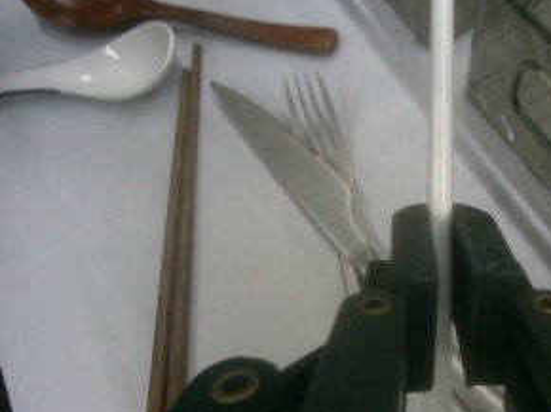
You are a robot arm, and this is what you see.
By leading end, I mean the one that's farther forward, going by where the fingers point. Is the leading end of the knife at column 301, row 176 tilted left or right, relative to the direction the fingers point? left
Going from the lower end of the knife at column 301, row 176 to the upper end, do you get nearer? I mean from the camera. no
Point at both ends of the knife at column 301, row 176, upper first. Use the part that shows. column 218, row 77 and column 375, row 264
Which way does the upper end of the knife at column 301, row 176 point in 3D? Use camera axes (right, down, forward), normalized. [-0.54, -0.71, 0.44]
